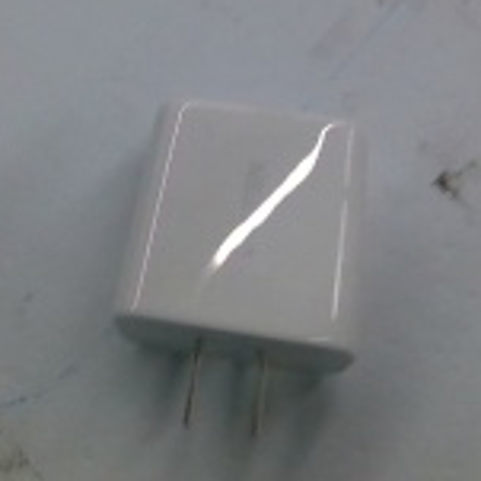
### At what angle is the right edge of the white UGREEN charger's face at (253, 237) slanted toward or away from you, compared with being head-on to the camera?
3° away

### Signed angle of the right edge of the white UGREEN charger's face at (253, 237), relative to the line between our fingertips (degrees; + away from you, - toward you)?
0

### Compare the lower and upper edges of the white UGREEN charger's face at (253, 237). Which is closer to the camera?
lower

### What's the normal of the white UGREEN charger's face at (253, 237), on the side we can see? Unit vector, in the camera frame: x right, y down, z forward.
(0.03, -0.33, -0.94)

